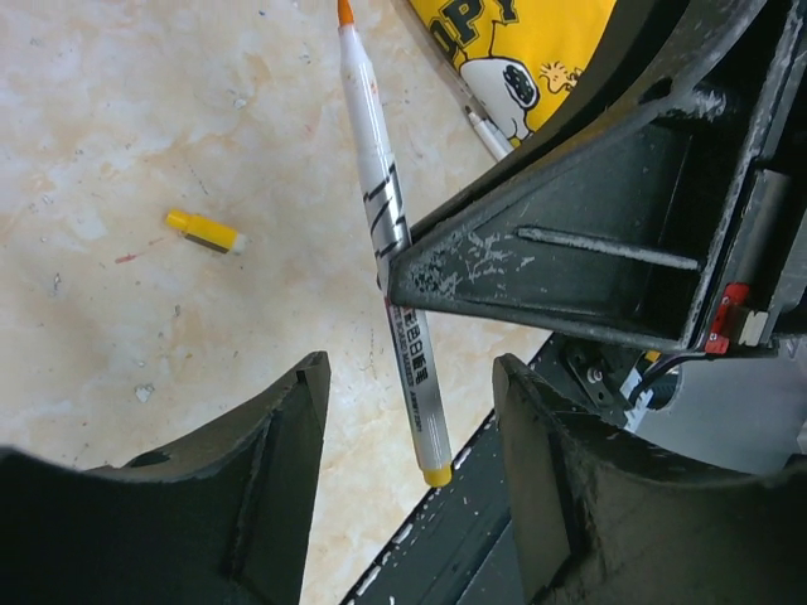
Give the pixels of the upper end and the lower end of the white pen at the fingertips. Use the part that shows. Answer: (341, 0) and (440, 486)
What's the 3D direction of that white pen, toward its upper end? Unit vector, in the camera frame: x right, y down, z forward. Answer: x=-0.19, y=-0.94, z=-0.28
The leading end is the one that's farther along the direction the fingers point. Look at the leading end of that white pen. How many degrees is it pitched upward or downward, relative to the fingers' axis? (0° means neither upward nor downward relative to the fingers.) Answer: Up by 57 degrees.
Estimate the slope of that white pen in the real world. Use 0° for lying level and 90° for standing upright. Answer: 14 degrees.
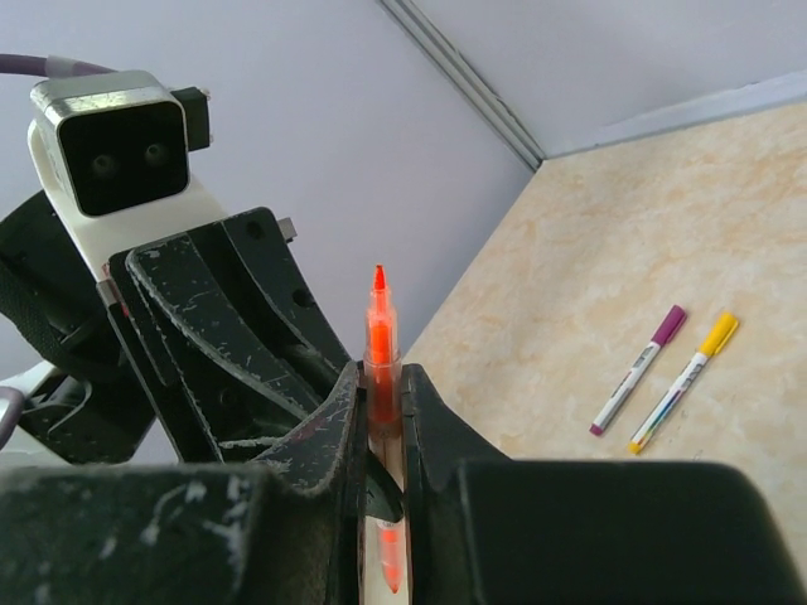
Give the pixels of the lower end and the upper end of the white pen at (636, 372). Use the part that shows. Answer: (592, 433) and (682, 308)
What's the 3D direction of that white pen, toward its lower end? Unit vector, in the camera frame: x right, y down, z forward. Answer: x=-0.61, y=0.79, z=-0.08
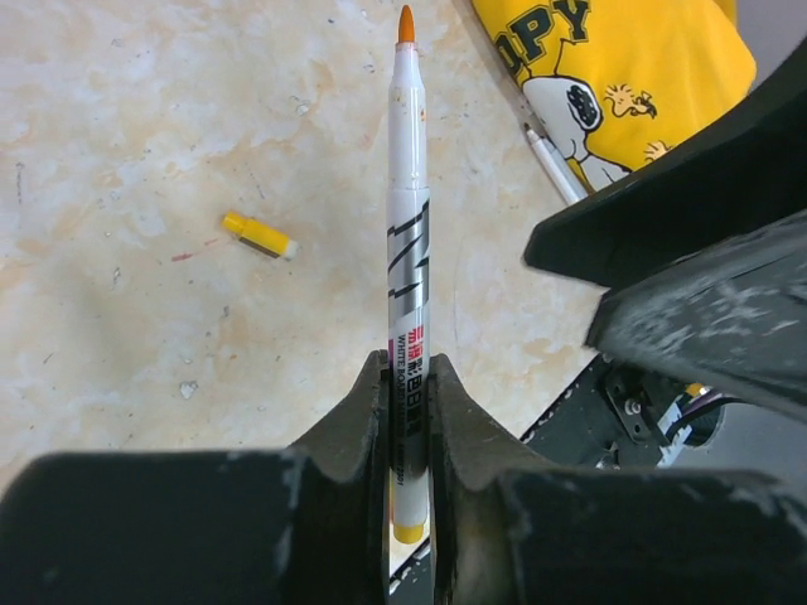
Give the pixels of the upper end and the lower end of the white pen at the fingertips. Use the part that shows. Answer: (409, 6) and (408, 542)
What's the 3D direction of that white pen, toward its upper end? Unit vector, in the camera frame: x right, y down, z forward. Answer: x=0.00, y=-0.96, z=-0.28
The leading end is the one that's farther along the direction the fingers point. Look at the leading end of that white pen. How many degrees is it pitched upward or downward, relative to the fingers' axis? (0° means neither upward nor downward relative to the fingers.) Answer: Up by 56 degrees.
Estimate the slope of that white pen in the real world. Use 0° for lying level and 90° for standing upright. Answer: 18 degrees.
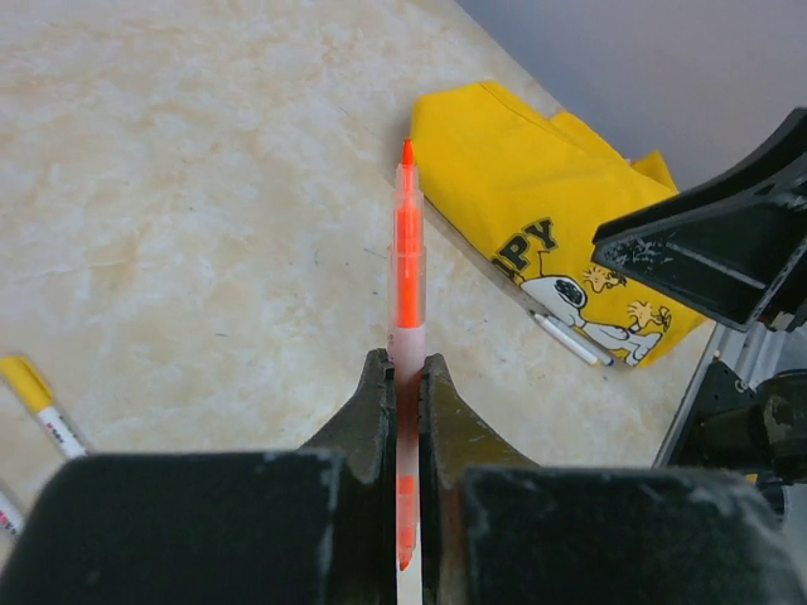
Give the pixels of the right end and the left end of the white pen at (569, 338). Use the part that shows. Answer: (610, 367) and (531, 310)
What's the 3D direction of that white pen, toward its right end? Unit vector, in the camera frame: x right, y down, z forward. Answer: x=0.82, y=0.58, z=0.05
